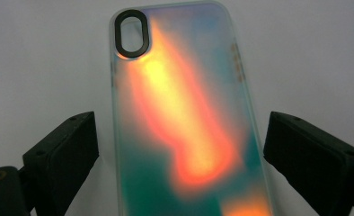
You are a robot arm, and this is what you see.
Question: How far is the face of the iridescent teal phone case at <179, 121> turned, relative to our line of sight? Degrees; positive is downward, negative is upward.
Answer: -10

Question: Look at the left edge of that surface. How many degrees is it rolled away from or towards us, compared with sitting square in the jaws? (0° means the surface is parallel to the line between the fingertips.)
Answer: towards us by 1°

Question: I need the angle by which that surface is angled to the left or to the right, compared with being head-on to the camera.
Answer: to the right by 6°

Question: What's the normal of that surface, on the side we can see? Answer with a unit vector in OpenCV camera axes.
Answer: (0.09, -0.25, -0.96)

